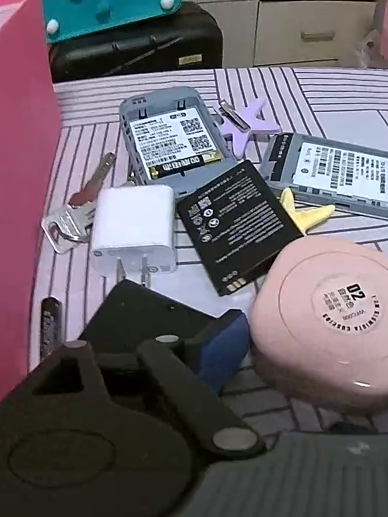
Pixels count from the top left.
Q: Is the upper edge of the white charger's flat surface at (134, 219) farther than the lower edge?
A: Yes.
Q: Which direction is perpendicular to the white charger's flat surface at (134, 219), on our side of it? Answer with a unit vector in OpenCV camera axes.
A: (-0.05, -0.57, -0.82)
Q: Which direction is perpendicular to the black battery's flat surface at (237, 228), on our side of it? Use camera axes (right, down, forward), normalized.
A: (-0.38, -0.48, -0.79)
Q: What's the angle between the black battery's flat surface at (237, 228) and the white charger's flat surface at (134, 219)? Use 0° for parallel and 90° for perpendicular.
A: 20°.
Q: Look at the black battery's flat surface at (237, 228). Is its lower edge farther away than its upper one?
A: No.
